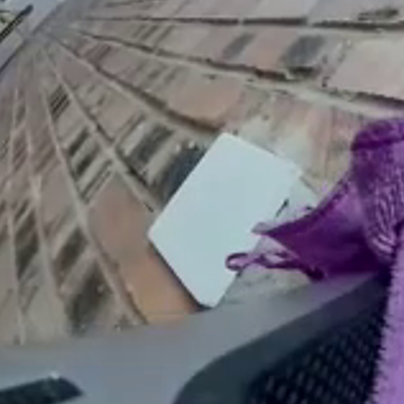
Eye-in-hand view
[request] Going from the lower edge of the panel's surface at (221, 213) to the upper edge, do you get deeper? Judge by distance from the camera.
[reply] yes
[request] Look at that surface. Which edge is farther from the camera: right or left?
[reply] left
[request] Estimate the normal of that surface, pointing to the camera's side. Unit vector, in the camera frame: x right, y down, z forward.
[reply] (-0.69, -0.46, -0.55)
